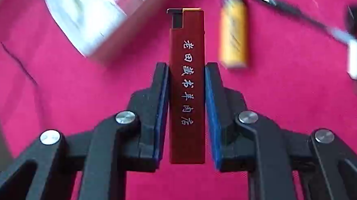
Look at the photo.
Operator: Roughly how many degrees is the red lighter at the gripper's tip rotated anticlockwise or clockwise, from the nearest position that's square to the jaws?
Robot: clockwise by 2 degrees
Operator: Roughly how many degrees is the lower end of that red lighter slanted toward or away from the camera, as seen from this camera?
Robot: toward by 4 degrees
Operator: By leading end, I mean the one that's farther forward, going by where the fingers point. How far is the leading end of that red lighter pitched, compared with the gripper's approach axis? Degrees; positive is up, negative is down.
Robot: 53
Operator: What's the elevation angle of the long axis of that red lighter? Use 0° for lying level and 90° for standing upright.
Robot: 9 degrees
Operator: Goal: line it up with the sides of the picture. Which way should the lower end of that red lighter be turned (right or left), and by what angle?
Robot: turn it right by 1 degree
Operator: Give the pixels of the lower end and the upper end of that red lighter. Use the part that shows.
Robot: <186, 164> and <190, 8>
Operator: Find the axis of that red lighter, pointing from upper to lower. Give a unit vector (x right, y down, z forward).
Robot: [-0.03, 1.00, -0.01]
